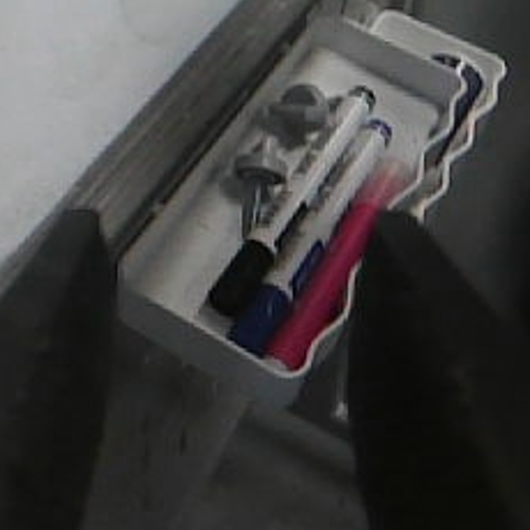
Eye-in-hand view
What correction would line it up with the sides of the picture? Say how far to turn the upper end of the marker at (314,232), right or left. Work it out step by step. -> Ends: upper (384,122); lower (241,347)
Result: Turn it left by 32 degrees.
